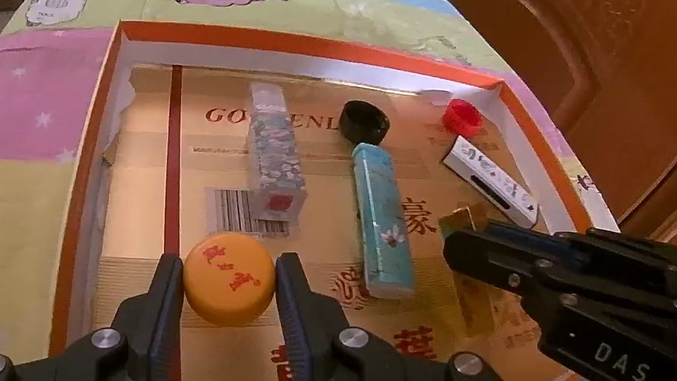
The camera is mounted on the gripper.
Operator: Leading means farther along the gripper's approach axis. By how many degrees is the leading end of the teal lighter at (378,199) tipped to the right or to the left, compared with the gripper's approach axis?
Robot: To the right by 9 degrees
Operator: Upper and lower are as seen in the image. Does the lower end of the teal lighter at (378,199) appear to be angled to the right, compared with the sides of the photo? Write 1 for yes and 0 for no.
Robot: 1
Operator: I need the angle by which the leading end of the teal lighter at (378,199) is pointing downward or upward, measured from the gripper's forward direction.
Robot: Upward by 30 degrees
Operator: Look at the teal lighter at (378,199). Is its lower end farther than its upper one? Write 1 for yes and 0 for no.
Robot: 0
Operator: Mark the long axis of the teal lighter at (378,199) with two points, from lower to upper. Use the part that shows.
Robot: (391,300) and (358,98)
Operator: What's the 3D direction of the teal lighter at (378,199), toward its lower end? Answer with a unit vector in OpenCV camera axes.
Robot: [0.06, 0.75, -0.66]
